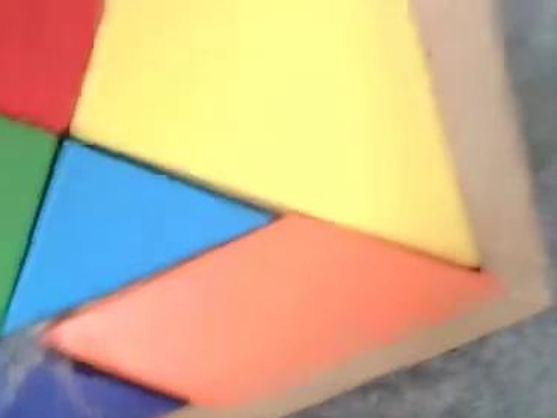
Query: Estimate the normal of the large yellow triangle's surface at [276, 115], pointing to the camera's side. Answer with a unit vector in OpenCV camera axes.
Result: x=0.25, y=0.26, z=-0.93
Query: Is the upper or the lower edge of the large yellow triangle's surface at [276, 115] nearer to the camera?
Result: upper
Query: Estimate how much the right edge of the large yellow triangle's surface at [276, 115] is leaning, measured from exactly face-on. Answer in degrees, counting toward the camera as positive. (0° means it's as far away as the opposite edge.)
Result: -15
